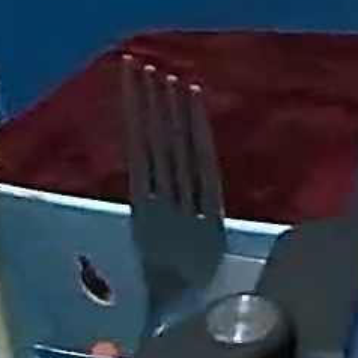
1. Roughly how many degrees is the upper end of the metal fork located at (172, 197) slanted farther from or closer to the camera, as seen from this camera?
37° closer
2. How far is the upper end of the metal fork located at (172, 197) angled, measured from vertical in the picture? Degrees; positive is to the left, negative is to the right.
5
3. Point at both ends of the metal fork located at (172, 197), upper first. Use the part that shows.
(164, 56) and (187, 337)
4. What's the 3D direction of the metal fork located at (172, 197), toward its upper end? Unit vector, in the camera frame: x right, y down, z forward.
[-0.04, -0.82, -0.58]
